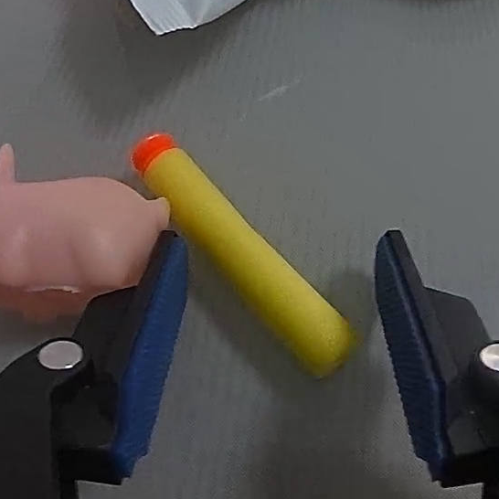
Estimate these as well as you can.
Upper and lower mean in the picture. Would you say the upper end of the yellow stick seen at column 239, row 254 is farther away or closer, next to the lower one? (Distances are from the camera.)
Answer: farther away
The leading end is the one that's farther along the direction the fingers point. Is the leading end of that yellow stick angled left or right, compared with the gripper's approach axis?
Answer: left
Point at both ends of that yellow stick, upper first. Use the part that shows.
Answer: column 142, row 140 and column 341, row 363
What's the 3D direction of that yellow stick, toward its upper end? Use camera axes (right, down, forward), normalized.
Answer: [-0.63, -0.70, 0.33]
